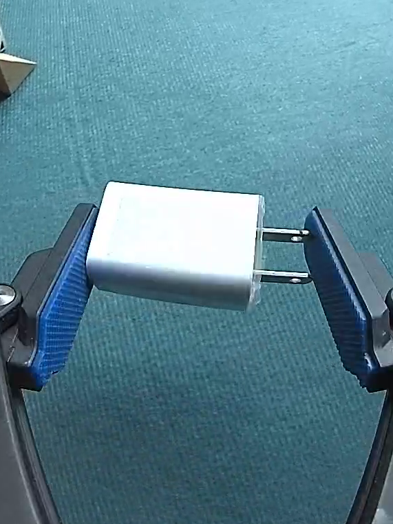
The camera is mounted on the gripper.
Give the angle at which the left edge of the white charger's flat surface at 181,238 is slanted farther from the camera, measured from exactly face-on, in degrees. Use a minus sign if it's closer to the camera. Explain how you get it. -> Normal (right, down, forward): (-0.03, -0.33, -0.94)
Result: 4
